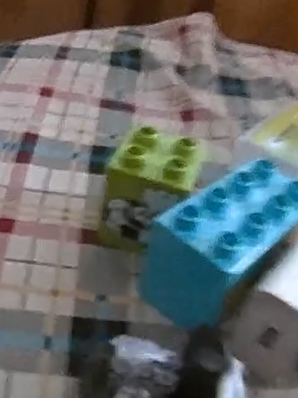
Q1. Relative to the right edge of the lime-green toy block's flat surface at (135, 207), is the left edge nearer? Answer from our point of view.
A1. No

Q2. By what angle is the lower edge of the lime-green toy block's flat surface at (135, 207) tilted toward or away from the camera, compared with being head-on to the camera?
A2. Away by 36°

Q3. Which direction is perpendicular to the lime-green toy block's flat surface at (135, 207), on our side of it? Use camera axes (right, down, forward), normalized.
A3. [-0.30, 0.54, -0.79]

